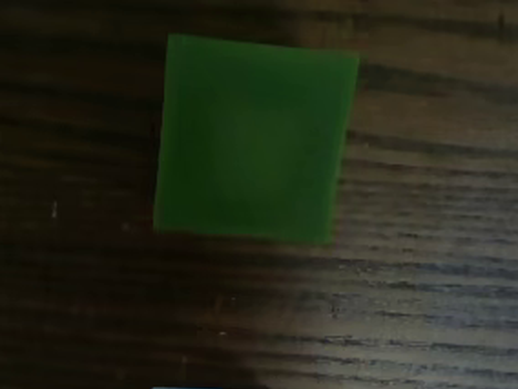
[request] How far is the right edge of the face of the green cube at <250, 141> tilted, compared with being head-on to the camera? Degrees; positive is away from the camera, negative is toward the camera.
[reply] 3
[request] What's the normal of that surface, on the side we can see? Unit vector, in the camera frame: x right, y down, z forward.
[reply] (0.07, 0.05, -1.00)
